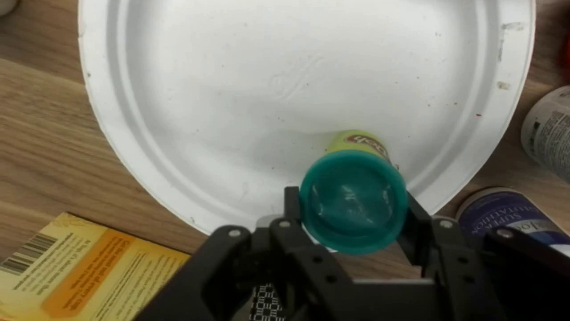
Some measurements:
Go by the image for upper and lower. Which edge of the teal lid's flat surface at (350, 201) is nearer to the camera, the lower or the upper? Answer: Upper.
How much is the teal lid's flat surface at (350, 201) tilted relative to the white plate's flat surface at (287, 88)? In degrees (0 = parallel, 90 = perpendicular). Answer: 16°.
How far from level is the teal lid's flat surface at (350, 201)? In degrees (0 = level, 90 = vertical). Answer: 17°.
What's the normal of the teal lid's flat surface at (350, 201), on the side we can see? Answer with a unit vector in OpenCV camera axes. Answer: x=-0.15, y=0.15, z=-0.98
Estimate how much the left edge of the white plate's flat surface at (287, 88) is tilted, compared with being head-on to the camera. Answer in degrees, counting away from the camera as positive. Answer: 4
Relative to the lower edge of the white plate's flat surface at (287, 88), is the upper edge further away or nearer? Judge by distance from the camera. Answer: Nearer.
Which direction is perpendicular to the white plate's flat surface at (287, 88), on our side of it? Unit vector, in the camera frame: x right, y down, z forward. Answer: x=-0.08, y=0.41, z=-0.91
